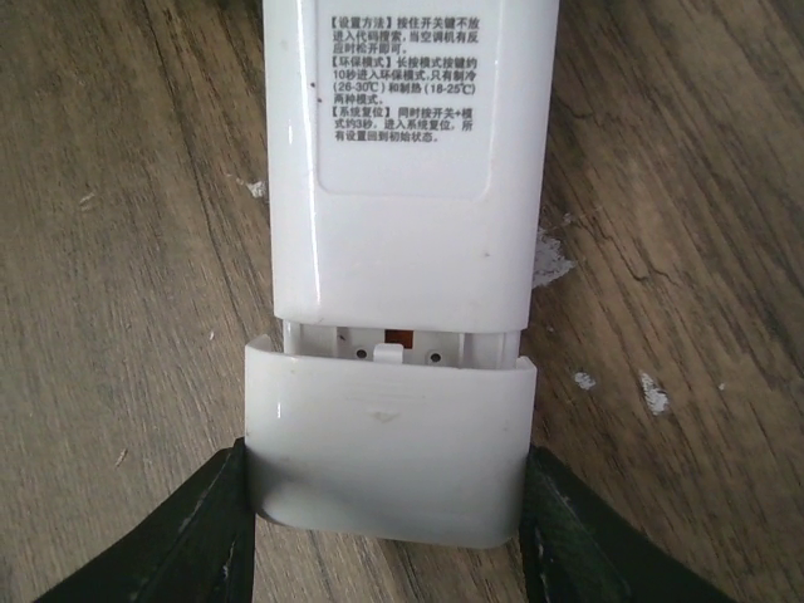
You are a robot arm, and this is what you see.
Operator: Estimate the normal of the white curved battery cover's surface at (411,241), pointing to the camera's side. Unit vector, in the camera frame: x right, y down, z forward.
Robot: [-0.06, 0.11, -0.99]
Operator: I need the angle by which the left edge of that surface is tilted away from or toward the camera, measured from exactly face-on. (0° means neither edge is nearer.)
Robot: away by 2 degrees
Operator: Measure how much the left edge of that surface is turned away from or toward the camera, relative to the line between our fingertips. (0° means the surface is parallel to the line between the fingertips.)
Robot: away by 3 degrees
